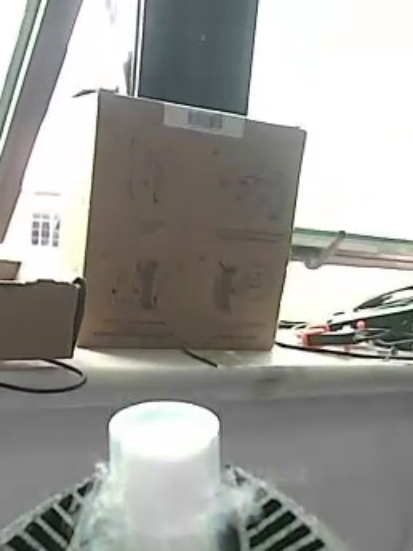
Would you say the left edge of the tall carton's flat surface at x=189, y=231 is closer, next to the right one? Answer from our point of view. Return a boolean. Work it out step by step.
Normal (right, down, forward): [0.49, 0.19, -0.85]
Result: true

